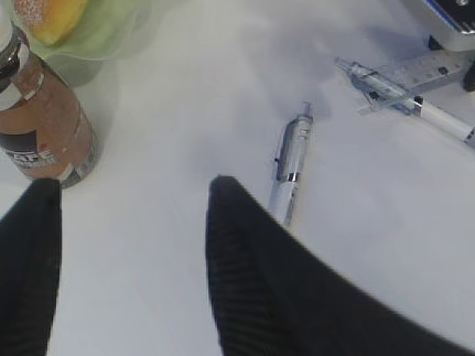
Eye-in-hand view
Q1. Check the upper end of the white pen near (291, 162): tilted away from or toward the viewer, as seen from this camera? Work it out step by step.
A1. Ends: upper (305, 102); lower (277, 223)
Axis, lower to upper (right, down, forward): (0.27, -0.90, 0.34)
Result: away from the viewer

